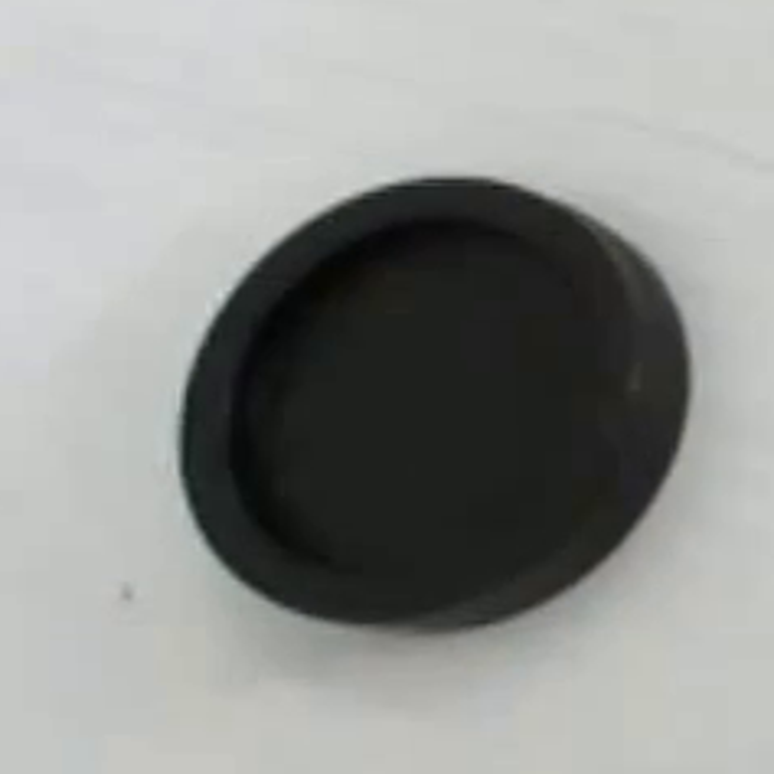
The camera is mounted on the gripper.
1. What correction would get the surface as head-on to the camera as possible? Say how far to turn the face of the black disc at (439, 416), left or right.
turn it right by 33°
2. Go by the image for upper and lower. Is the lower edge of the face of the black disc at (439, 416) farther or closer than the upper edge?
closer
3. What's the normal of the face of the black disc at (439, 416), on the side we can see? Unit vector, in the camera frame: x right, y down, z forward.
(-0.54, -0.24, -0.81)
